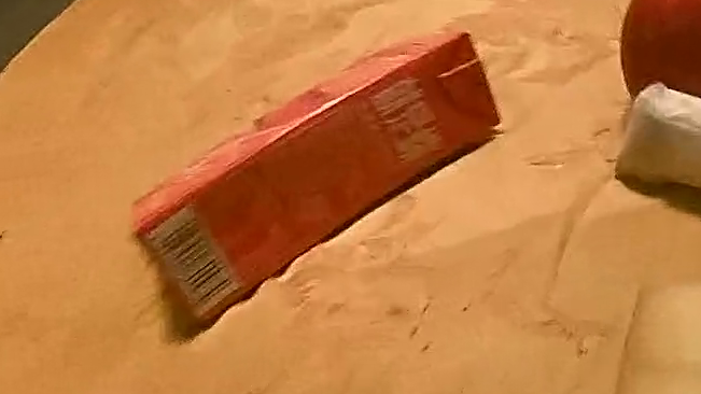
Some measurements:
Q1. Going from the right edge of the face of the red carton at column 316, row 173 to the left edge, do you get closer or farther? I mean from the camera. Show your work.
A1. Normal (right, down, forward): (0.31, 0.21, -0.93)
Result: closer

